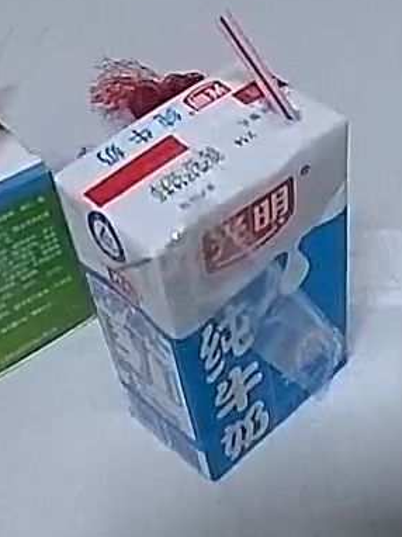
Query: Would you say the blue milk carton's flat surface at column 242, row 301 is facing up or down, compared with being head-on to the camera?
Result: Down.
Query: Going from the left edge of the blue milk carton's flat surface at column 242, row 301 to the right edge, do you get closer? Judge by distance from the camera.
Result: Nope.
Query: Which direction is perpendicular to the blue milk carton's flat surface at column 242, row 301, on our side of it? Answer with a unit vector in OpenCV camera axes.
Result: [0.65, 0.50, -0.57]
